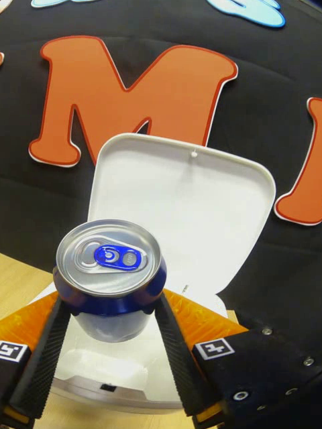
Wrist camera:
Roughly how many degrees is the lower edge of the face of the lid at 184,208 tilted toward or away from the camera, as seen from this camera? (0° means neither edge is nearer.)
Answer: away by 20°
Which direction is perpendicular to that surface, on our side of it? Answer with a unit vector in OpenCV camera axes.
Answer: [-0.16, 0.37, -0.92]
